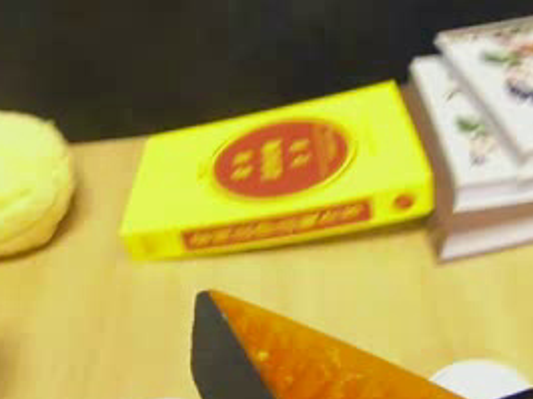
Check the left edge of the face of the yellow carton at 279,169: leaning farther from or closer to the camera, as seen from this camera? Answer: Farther
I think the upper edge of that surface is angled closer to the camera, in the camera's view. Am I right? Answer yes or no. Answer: No
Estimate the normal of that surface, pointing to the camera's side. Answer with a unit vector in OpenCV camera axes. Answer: (-0.21, -0.73, -0.65)
